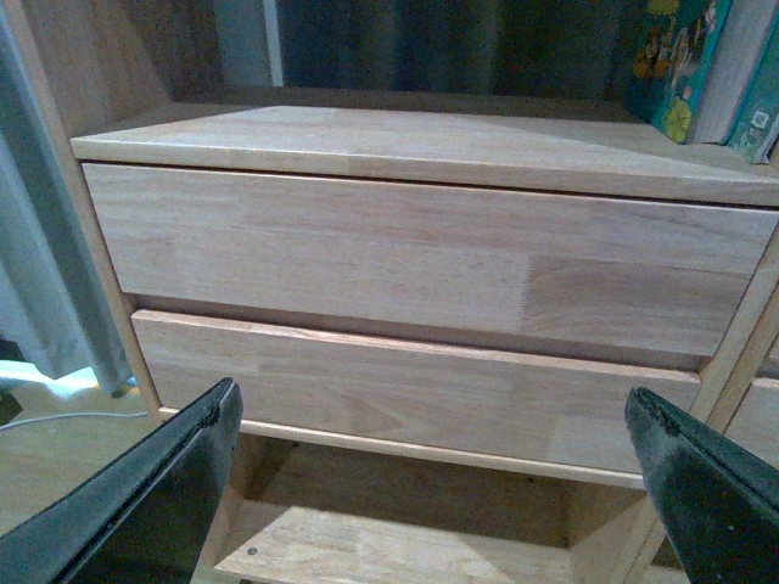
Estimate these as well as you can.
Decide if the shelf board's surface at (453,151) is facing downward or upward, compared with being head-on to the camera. Upward.
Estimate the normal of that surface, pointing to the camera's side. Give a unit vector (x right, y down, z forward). (0.01, -0.85, -0.53)
